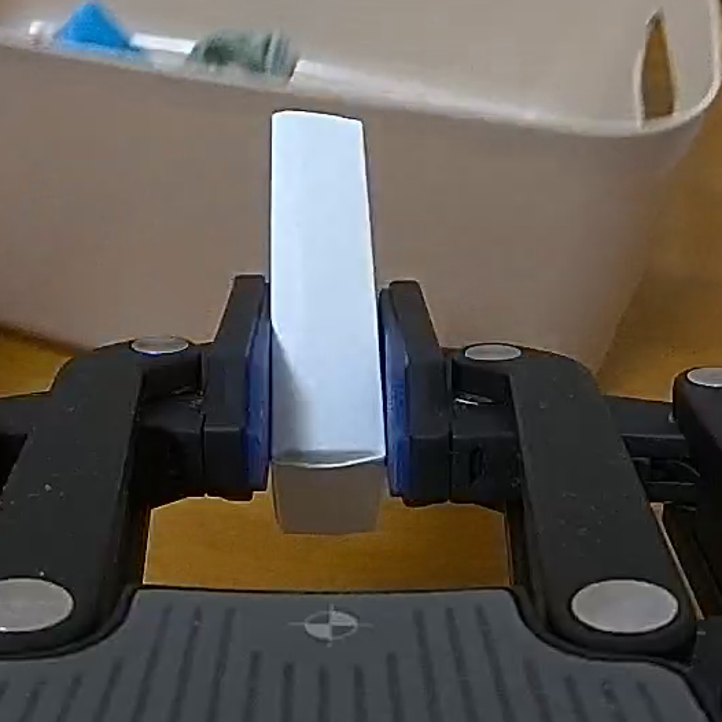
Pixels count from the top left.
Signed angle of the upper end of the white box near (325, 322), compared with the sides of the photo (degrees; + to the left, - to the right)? 2
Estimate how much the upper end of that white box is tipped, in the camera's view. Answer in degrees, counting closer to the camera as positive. -35
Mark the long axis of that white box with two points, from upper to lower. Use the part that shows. (318, 110) and (331, 534)
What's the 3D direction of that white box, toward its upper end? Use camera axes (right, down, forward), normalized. x=-0.05, y=-0.85, z=0.52
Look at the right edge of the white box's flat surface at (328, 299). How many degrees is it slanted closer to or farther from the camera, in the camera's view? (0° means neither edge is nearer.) 4° farther
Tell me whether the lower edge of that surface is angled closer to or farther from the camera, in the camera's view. closer
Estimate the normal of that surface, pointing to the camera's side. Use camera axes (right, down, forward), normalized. x=0.08, y=-0.53, z=-0.84
